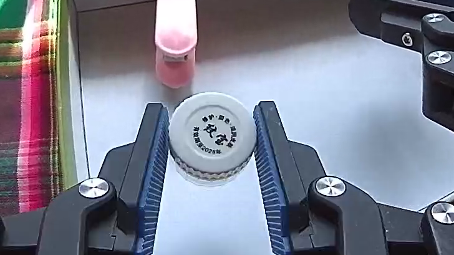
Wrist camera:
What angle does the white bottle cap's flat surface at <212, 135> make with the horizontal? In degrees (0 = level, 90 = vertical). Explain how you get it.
Normal (right, down, forward): x=0.07, y=-0.35, z=-0.93
Up: x=0.09, y=-0.41, z=-0.91
Result: 4 deg

